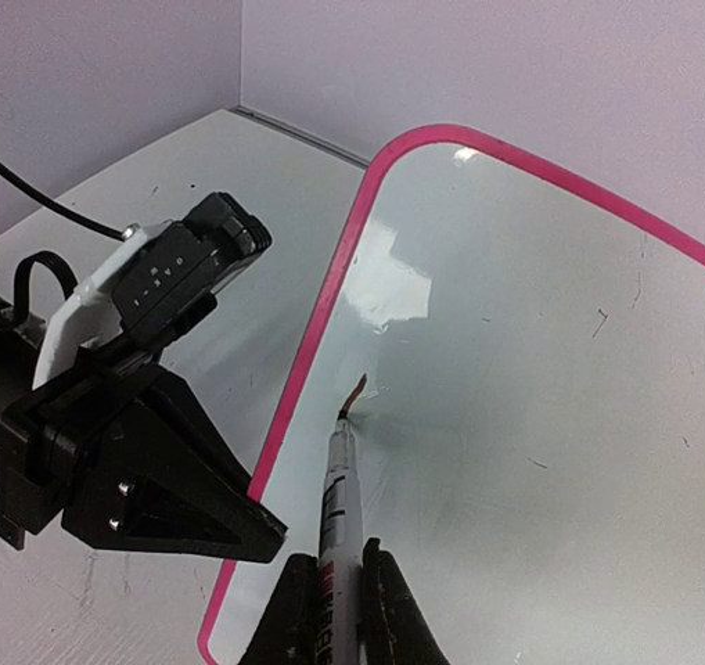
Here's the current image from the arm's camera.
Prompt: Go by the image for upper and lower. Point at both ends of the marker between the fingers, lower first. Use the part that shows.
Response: (340, 664) and (344, 374)

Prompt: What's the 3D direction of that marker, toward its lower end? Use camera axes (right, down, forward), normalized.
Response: x=0.01, y=0.23, z=-0.97

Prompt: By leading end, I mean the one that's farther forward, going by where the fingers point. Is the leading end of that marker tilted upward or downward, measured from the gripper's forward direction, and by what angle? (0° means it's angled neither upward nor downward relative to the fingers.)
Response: Down by 13°.

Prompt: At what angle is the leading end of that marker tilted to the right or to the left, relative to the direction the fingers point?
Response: Right by 1°.

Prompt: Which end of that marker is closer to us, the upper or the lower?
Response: Lower.

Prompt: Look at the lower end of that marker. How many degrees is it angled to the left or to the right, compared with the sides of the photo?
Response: Left by 1°.

